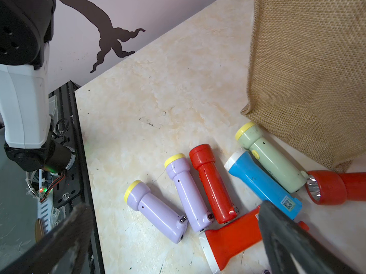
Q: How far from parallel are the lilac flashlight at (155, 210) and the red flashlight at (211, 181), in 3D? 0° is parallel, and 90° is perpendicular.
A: 36°.
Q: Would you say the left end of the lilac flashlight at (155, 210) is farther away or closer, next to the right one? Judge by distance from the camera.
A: Farther away.
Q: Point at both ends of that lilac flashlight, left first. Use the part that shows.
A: (129, 186) and (183, 235)
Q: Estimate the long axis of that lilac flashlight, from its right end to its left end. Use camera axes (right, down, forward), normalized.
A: [-0.81, -0.44, 0.38]
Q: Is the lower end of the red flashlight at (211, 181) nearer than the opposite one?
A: Yes.
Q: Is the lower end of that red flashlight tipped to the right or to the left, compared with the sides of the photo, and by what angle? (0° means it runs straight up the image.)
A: To the right by 23°.
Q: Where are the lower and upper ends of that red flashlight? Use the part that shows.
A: (228, 221) and (197, 146)
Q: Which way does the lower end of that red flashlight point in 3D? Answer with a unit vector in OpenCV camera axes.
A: [0.35, 0.84, -0.41]
